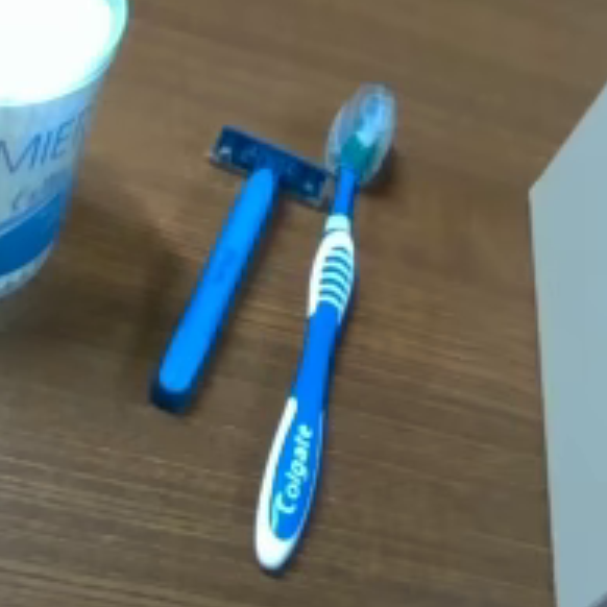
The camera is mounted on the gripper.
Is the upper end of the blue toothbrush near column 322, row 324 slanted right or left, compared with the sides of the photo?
Right
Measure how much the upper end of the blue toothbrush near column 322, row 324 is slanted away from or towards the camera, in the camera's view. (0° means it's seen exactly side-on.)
Away by 45 deg
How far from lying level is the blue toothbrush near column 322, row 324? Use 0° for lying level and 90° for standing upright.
1 deg
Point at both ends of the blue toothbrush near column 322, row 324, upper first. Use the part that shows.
column 367, row 83 and column 275, row 572
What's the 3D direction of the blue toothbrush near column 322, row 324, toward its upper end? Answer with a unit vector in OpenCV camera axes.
x=0.15, y=-0.72, z=0.68
